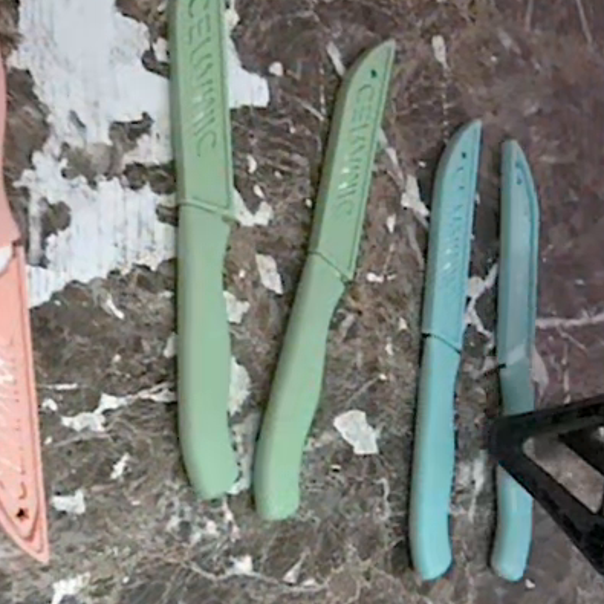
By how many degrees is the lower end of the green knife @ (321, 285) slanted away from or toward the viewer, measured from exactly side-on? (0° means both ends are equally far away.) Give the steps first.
Ends: lower (266, 518); upper (380, 38)
Axis, upper to lower (right, down, forward): [-0.24, 0.94, -0.25]
Result: Toward the viewer by 16 deg
